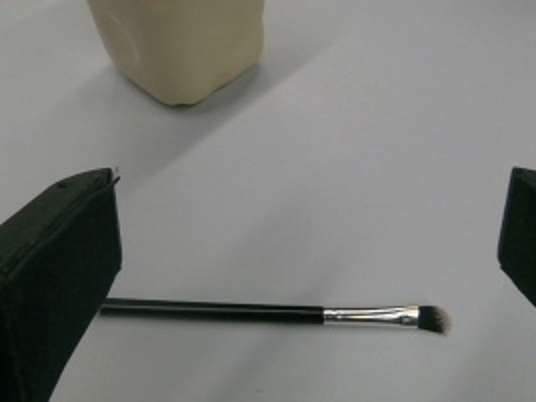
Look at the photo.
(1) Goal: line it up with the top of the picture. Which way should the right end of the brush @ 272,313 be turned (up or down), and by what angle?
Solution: Turn it up by 2°
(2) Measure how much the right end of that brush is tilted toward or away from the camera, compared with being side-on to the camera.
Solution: 0°
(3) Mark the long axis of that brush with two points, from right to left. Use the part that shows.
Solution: 447,319 and 101,306
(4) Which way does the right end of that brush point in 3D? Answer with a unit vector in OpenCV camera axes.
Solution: x=1.00, y=0.03, z=-0.01
